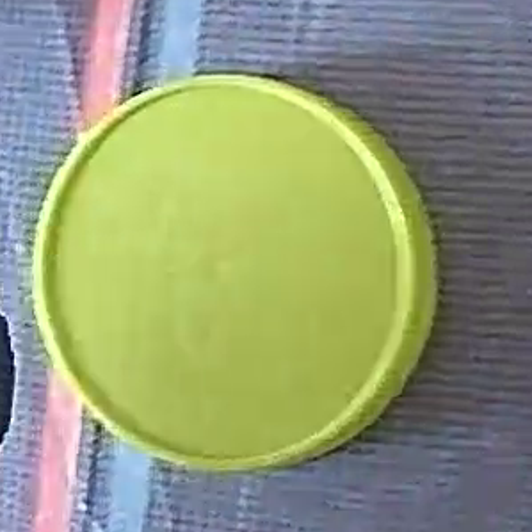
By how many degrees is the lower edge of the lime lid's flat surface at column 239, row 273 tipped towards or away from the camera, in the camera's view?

2 degrees towards the camera.

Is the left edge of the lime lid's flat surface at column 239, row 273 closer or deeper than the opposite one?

Deeper.

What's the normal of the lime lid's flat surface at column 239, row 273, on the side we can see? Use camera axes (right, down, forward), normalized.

[-0.28, -0.04, -0.96]

